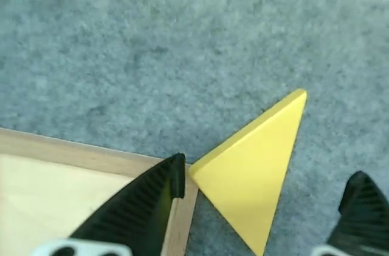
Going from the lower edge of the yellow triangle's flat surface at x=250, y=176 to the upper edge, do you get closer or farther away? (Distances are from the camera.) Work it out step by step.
Normal (right, down, forward): (0.01, 0.32, -0.95)
Result: closer
